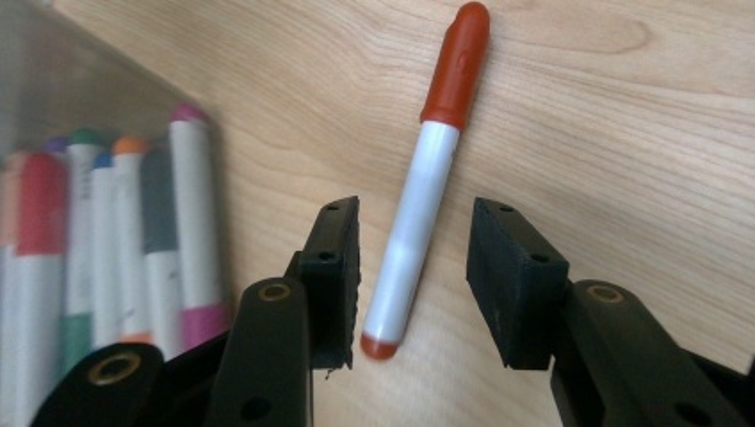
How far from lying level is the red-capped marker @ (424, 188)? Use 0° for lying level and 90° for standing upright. 0°.
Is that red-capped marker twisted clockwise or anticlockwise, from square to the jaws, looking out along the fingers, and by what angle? 17° clockwise.
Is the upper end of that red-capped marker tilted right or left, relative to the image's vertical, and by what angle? 16° right.
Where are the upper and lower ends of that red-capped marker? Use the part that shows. (478, 2) and (375, 359)
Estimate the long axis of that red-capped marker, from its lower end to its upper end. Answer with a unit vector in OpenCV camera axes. [0.28, -0.96, -0.01]
